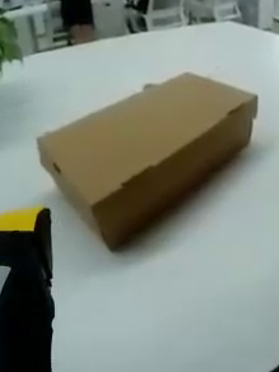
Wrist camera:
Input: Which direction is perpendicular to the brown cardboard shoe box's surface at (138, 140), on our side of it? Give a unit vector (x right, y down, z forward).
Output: (-0.13, -0.69, -0.71)
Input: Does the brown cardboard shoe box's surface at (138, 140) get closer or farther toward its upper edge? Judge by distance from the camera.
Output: Farther.
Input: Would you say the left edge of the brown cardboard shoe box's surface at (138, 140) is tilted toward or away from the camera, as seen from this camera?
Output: Away.
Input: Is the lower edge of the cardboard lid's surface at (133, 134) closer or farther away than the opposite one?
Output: Closer.
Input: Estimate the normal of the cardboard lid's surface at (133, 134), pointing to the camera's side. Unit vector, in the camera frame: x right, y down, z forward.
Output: (-0.13, -0.69, -0.71)
